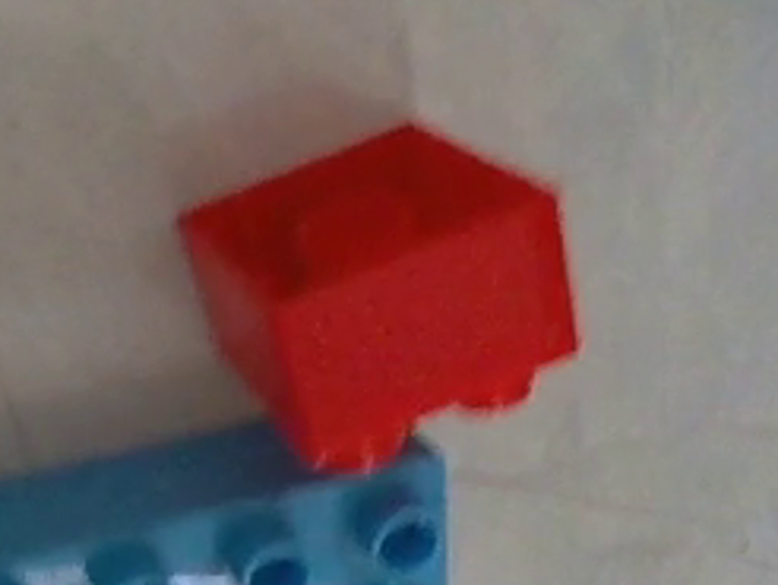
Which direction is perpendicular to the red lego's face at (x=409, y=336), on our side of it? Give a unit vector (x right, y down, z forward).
x=0.42, y=0.32, z=-0.85

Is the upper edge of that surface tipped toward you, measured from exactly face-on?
yes

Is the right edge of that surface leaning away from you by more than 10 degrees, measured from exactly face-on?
yes

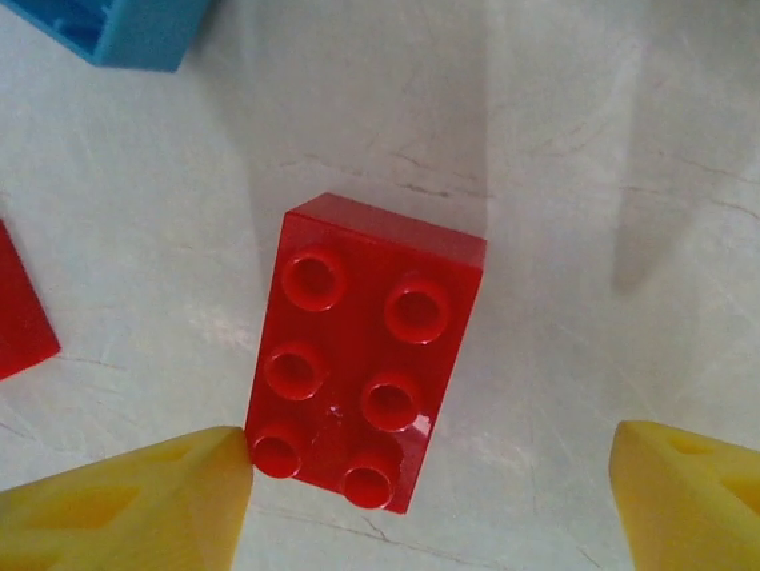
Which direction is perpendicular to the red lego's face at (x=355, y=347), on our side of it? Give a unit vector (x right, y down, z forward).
x=-0.19, y=0.35, z=-0.92

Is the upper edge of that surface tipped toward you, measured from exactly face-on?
yes

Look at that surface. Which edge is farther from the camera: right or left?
the left edge

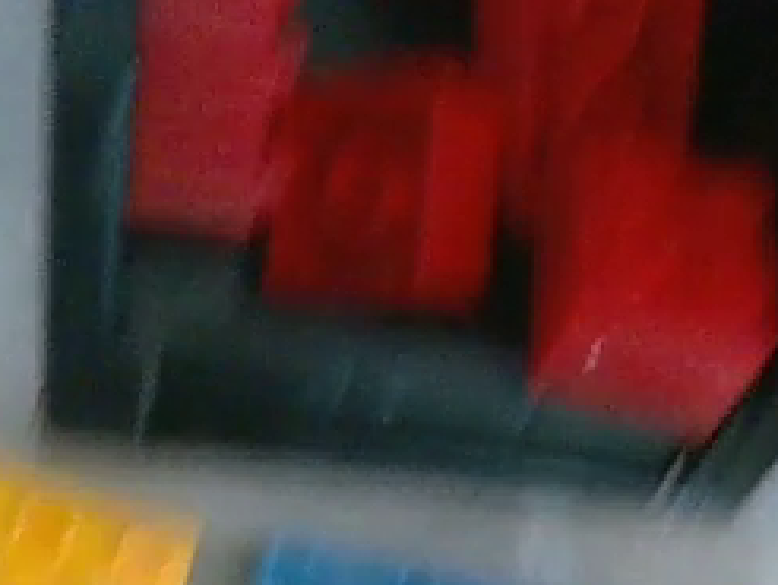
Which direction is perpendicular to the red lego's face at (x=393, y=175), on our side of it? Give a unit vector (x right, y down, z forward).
x=0.01, y=-0.16, z=-0.99

